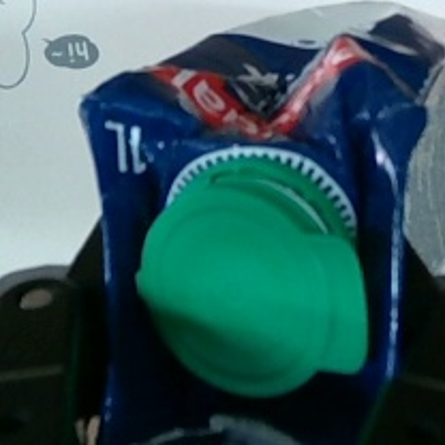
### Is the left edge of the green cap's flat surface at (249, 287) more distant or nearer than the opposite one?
More distant

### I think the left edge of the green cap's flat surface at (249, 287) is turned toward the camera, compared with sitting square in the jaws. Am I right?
No

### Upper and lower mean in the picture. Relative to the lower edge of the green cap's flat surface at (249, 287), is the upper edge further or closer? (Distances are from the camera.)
Closer

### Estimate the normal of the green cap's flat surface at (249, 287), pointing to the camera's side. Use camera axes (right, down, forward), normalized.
[-0.34, 0.42, -0.84]

